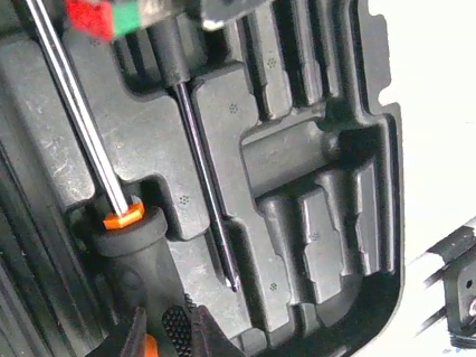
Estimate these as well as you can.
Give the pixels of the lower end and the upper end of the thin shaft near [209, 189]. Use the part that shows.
[235, 290] and [181, 82]
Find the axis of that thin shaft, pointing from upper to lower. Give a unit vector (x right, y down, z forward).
x=0.21, y=0.91, z=0.37
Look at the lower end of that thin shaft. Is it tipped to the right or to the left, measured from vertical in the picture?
Right.
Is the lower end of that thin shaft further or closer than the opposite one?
Further.
